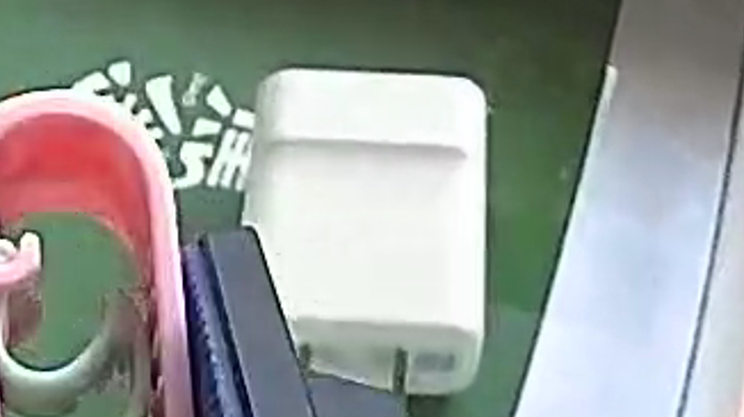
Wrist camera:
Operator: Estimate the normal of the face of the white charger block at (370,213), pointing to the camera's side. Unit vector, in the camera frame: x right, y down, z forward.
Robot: x=0.06, y=-0.50, z=-0.86
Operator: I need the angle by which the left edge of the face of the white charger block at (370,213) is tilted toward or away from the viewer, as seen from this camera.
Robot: Toward by 4 deg
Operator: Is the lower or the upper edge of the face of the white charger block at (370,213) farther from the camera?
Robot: Upper
